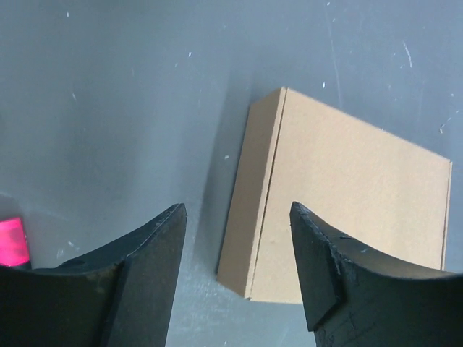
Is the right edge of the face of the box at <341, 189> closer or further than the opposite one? further
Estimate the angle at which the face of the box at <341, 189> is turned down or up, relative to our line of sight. 0°
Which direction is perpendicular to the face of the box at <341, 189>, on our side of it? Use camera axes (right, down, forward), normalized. (0.40, -0.04, -0.92)
